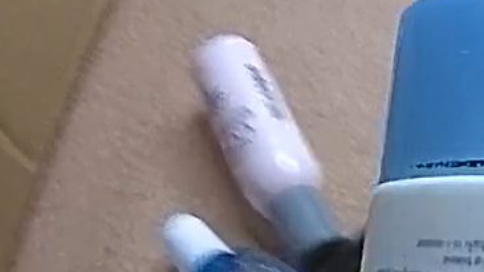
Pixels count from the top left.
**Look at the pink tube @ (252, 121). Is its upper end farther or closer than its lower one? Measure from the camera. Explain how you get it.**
Ends: upper (214, 36); lower (293, 206)
Axis, lower to upper (right, down, forward): (-0.34, -0.75, 0.57)
Result: farther

